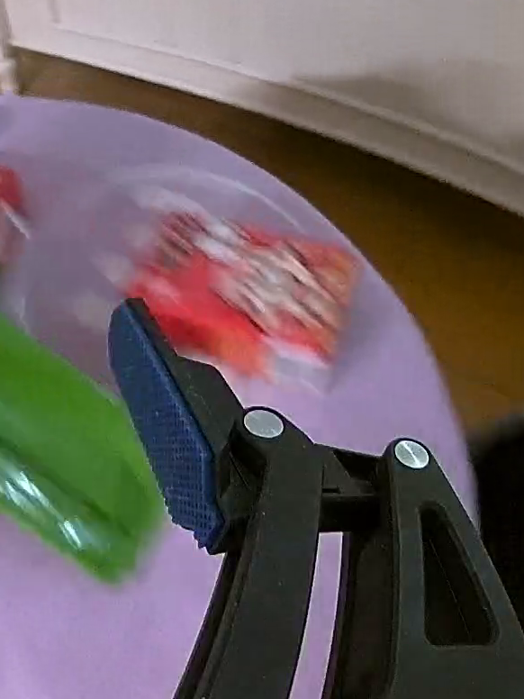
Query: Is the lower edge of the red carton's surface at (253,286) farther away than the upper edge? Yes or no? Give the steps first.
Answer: Normal (right, down, forward): (0.04, -0.45, -0.89)
Result: No.
